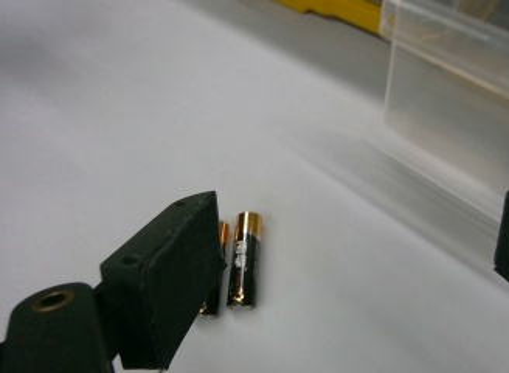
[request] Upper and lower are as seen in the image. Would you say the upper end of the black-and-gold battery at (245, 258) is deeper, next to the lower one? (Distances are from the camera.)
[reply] yes
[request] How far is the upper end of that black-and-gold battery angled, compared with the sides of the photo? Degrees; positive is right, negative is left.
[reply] 6
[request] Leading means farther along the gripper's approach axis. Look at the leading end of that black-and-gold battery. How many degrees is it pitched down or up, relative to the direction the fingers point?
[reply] 44 degrees up
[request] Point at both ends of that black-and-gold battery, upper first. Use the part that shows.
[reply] (250, 211) and (240, 308)
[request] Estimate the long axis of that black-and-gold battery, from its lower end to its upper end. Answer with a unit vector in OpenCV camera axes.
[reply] [0.09, -0.89, 0.46]
